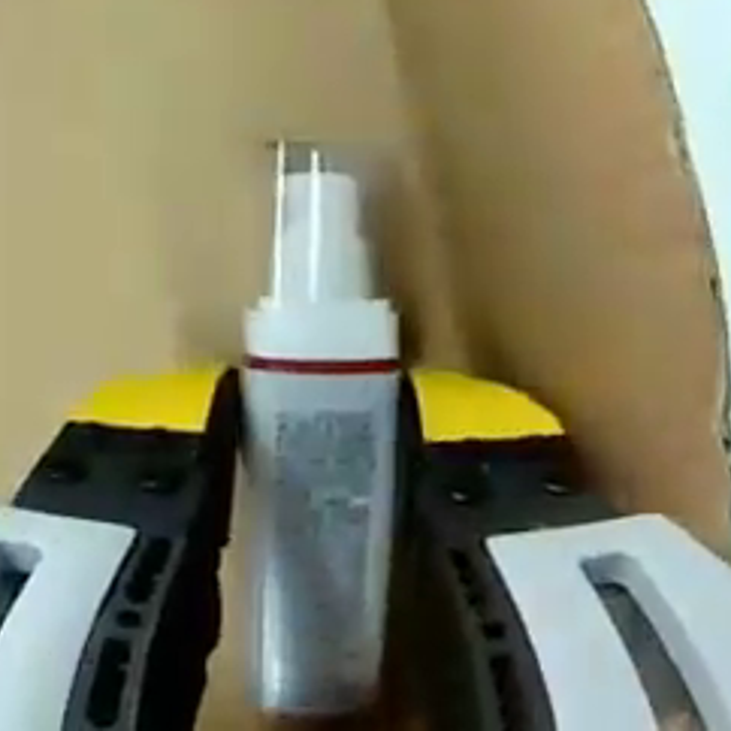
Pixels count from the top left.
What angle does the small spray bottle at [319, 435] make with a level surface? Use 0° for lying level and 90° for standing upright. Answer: 10°
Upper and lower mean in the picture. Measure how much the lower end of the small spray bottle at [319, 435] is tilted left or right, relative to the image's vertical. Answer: 1° right
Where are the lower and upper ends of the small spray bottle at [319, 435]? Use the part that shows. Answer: [323, 715] and [317, 146]
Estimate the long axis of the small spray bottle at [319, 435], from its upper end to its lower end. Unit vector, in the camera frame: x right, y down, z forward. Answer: [0.03, 1.00, -0.02]
